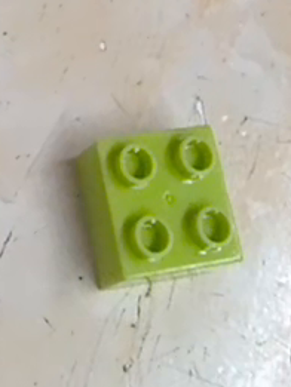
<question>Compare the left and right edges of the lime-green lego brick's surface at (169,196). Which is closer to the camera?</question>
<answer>the left edge</answer>
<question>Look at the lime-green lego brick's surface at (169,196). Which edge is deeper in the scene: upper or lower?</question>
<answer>the upper edge</answer>
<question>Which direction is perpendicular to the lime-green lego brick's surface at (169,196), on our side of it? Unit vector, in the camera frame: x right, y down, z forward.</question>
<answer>x=0.31, y=-0.24, z=-0.92</answer>
